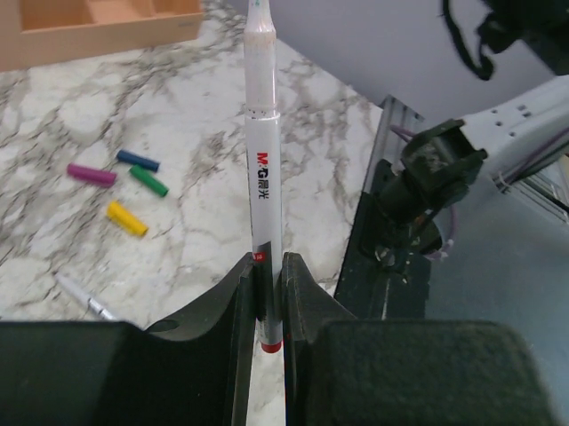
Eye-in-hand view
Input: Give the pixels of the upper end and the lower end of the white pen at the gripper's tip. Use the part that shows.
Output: (259, 0) and (269, 352)
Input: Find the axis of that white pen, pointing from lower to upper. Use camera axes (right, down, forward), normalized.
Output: [0.00, -0.88, -0.48]
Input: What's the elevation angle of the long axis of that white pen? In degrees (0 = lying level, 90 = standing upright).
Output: 54°
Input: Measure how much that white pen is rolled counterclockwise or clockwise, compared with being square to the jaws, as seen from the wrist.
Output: 0°
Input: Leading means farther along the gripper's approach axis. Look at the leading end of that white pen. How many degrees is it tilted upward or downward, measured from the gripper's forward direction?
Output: upward by 69°
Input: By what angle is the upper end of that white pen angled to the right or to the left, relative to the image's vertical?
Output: to the left by 2°
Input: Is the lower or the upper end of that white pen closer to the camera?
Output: the upper end
